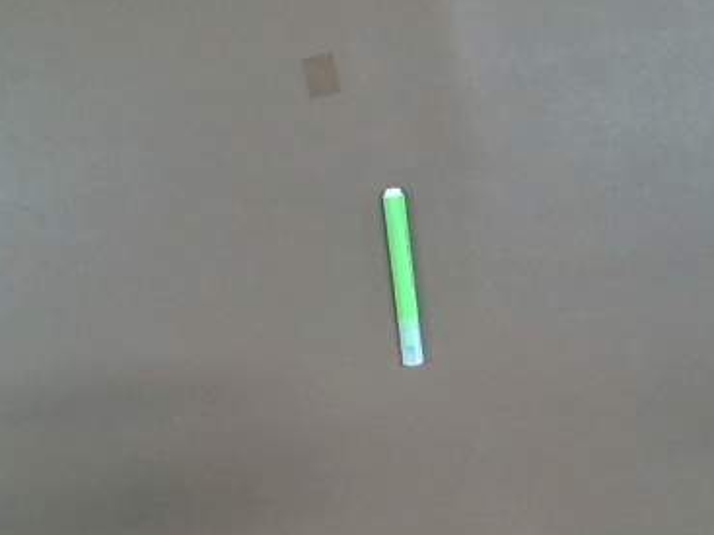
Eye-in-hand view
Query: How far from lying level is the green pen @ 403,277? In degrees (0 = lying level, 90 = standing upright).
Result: 1°.
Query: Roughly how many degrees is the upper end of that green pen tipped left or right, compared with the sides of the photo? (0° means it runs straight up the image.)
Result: Left by 7°.
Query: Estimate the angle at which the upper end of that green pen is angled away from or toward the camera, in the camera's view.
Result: Toward by 6°.
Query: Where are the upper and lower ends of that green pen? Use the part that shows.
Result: 392,187 and 414,365
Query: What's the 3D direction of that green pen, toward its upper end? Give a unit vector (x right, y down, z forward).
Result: x=-0.13, y=-0.99, z=-0.08
